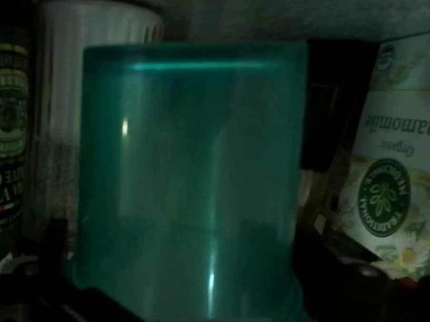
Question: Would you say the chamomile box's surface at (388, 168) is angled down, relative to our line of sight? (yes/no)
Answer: no

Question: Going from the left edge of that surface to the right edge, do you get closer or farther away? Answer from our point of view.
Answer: closer

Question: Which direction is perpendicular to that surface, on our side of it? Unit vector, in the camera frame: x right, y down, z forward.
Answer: (-0.96, -0.12, -0.24)

